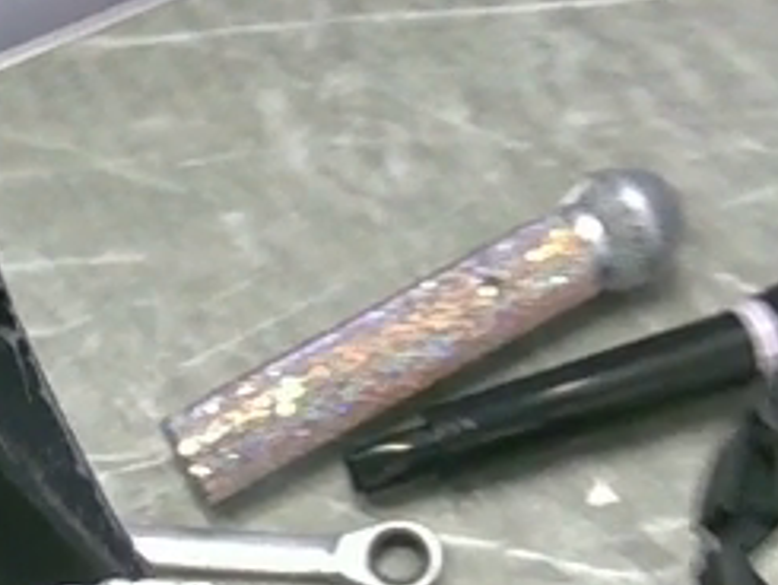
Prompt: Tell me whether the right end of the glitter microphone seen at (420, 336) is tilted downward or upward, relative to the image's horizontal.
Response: up

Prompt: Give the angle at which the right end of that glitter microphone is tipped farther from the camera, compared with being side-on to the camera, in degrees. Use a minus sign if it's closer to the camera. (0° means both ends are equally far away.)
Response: 17

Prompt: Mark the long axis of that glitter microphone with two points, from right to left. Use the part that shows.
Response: (678, 196) and (178, 468)

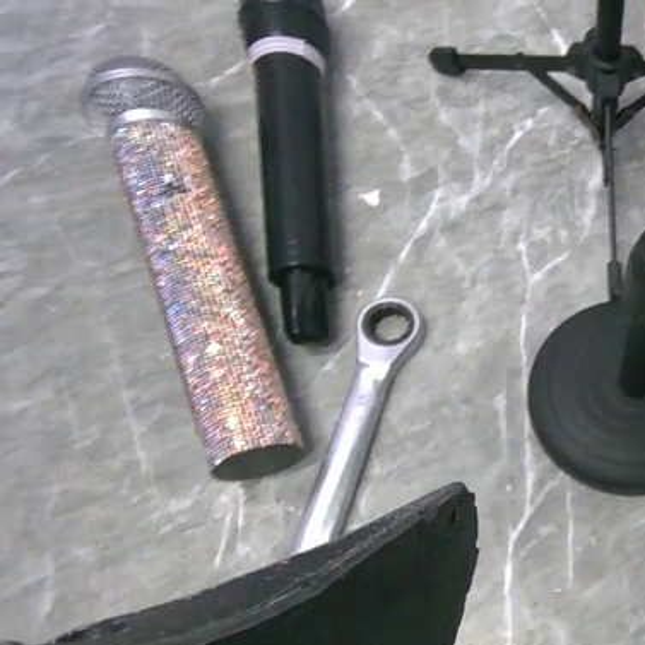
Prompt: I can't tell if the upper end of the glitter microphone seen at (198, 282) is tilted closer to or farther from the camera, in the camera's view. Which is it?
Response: farther

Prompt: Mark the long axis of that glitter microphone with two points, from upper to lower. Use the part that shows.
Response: (125, 57) and (260, 475)

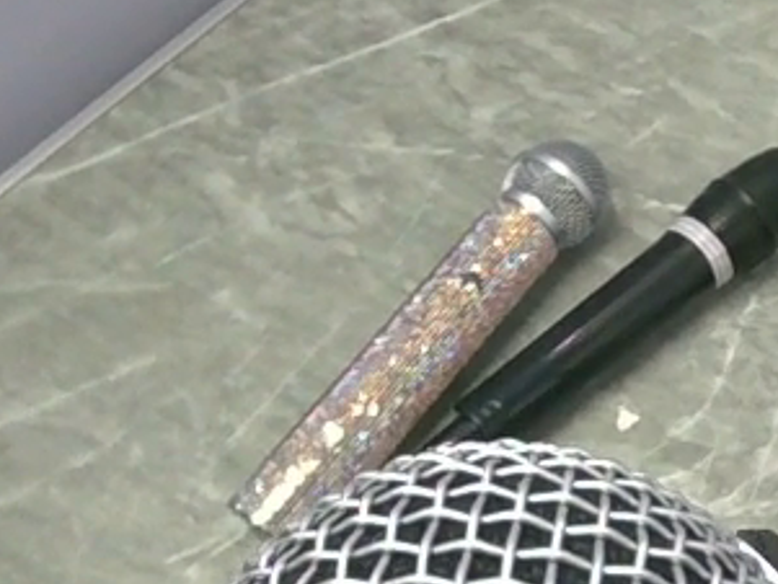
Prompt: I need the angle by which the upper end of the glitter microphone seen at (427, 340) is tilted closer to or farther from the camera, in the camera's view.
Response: 15 degrees farther

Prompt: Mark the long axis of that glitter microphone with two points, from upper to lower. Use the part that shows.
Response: (594, 154) and (258, 530)

